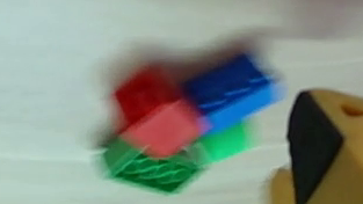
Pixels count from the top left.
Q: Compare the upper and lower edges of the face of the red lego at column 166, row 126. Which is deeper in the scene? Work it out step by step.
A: Normal (right, down, forward): (0.41, 0.64, -0.65)
Result: the lower edge
